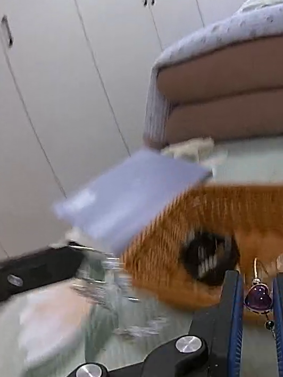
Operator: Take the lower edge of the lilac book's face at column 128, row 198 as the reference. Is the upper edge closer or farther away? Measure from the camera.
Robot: farther away
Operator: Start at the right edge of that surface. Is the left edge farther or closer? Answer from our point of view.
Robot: farther
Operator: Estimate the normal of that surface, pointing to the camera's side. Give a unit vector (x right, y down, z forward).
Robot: [-0.14, -0.80, -0.58]
